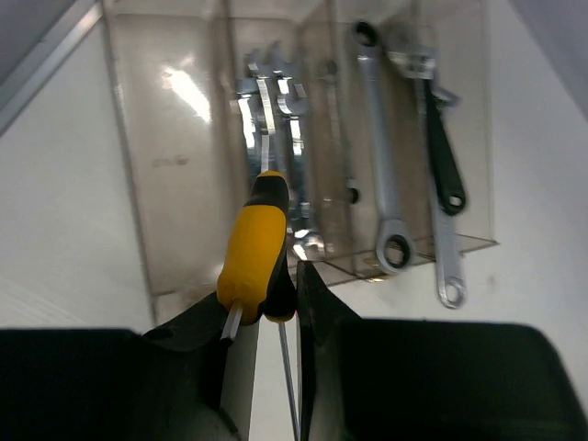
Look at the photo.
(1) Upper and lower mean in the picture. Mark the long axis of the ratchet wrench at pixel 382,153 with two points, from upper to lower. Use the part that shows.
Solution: 363,21 and 398,273
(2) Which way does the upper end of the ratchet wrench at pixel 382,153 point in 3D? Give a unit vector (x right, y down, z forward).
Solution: x=-0.08, y=-0.97, z=0.22
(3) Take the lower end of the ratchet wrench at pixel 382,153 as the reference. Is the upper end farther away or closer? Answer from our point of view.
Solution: farther away
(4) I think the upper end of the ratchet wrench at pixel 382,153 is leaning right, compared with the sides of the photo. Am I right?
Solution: no
